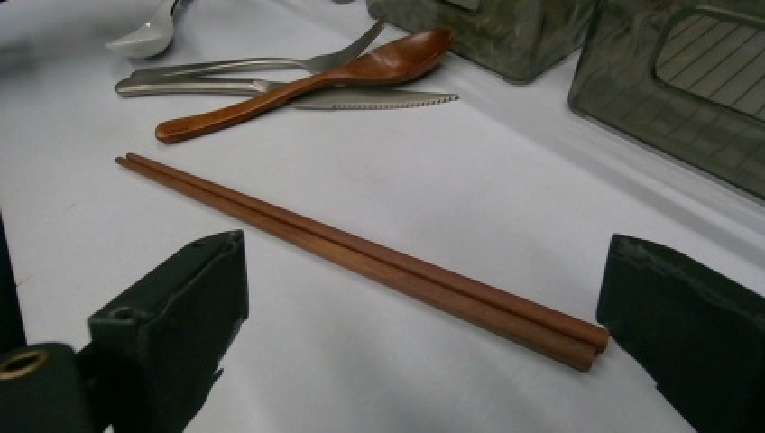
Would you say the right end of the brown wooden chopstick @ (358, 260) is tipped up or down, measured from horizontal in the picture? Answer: down
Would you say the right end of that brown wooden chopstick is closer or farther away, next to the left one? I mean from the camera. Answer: closer
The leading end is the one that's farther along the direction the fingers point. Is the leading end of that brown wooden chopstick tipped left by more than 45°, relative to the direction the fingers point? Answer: yes
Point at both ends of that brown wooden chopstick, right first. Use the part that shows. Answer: (593, 361) and (119, 157)
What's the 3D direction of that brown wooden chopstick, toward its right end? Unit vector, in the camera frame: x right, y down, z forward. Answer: x=0.86, y=0.32, z=-0.39
